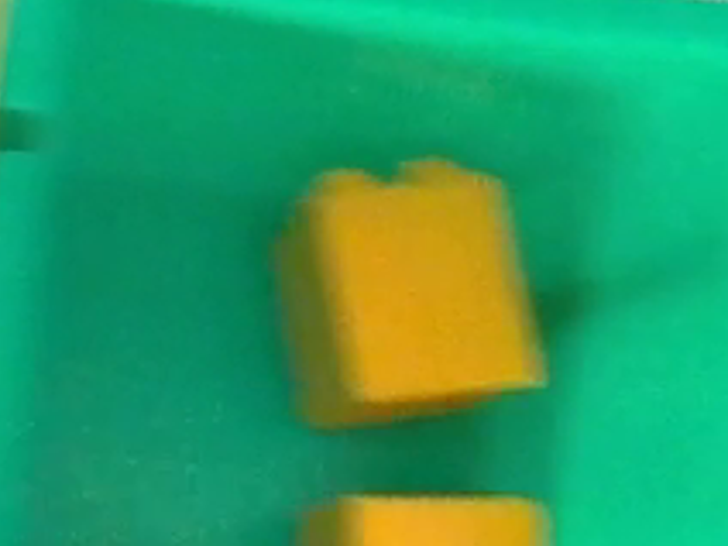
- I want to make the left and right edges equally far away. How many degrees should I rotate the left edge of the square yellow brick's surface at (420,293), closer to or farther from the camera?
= turn it 21° farther from the camera
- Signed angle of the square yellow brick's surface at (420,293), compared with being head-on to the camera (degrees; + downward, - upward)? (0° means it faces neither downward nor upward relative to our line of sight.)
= -14
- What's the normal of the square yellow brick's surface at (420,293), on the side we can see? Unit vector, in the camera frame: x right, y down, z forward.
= x=0.31, y=-0.25, z=-0.92
